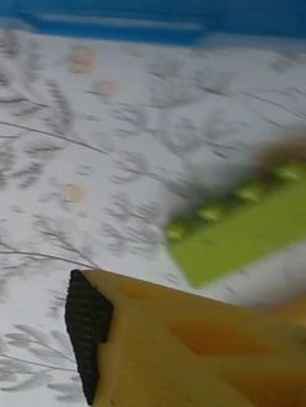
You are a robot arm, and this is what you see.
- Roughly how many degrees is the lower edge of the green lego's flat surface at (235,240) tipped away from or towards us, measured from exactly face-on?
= 10 degrees away from us
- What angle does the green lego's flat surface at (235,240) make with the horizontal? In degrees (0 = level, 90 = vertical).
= 1 degree
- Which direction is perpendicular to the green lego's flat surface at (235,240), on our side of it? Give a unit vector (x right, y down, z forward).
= x=0.01, y=0.12, z=-0.99
